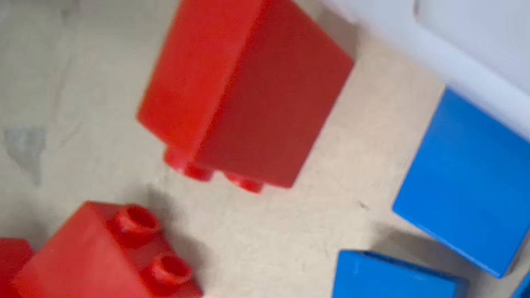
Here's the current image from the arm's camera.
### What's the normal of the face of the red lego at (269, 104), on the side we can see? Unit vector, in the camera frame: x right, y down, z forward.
(0.59, 0.45, -0.67)

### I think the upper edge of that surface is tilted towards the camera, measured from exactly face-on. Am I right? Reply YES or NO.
YES

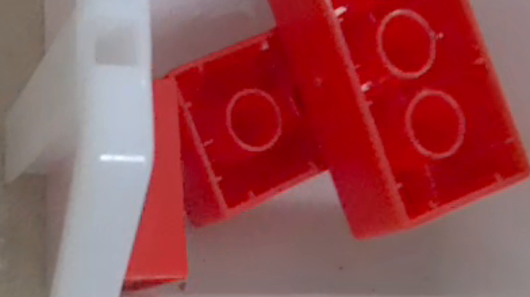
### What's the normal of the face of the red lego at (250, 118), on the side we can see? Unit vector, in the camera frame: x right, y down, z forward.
(0.23, -0.14, -0.96)

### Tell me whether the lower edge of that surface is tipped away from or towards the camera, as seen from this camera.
Towards.

